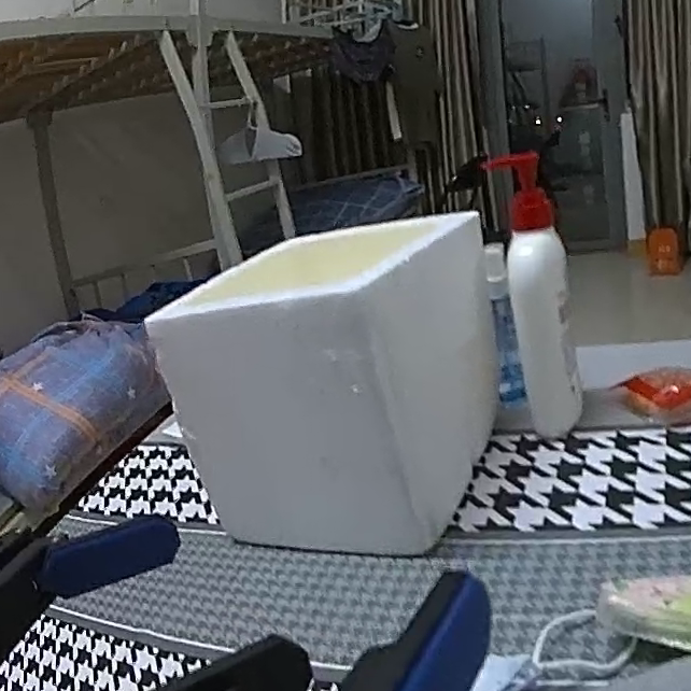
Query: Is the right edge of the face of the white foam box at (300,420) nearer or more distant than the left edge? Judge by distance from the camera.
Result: Nearer.
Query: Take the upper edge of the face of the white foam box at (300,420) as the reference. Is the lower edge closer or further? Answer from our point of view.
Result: Further.
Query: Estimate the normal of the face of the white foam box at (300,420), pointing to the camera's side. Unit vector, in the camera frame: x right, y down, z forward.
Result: (-0.48, 0.38, -0.79)
